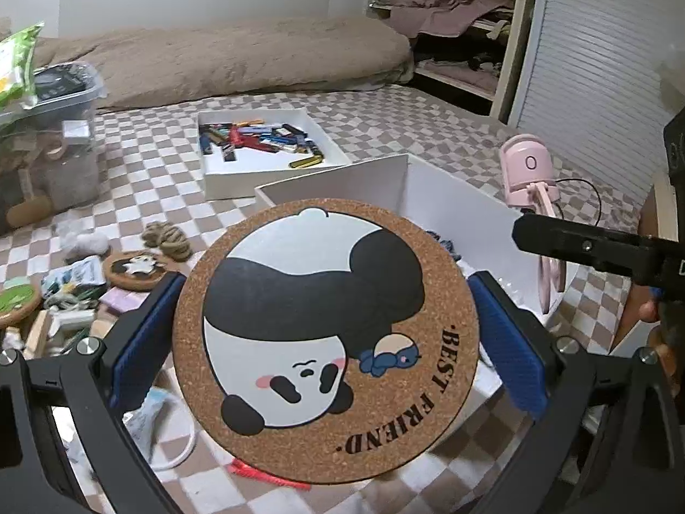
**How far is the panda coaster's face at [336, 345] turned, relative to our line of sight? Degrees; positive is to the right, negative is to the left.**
4

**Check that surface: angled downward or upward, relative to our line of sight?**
Up

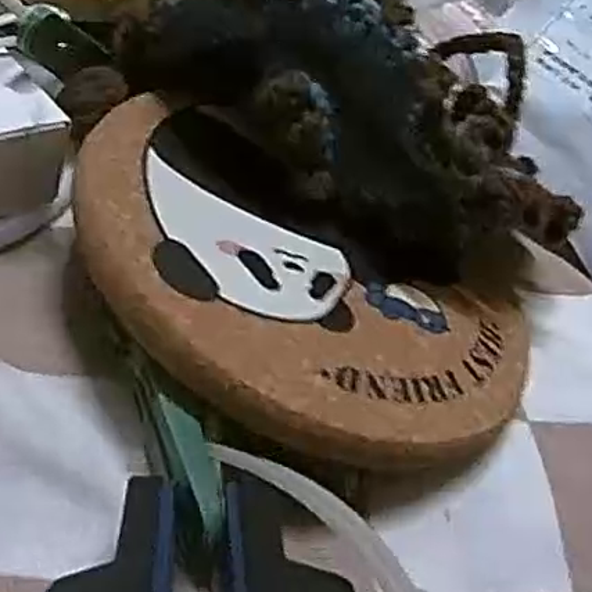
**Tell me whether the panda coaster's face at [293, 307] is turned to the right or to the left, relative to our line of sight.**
Right

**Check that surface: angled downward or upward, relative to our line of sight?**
Up

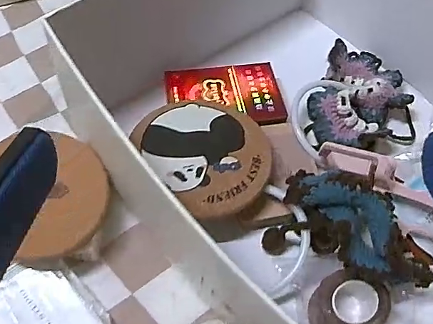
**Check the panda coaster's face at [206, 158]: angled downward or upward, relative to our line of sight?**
Up

